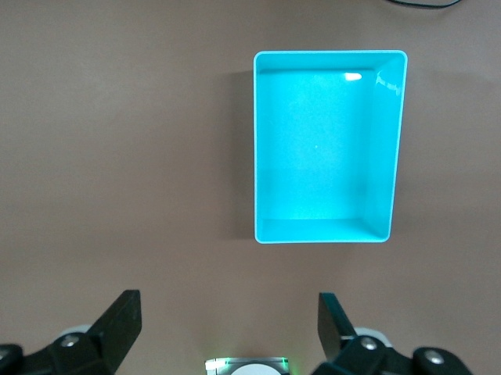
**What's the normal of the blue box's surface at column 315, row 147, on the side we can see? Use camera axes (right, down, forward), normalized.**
(-0.01, 0.22, -0.98)

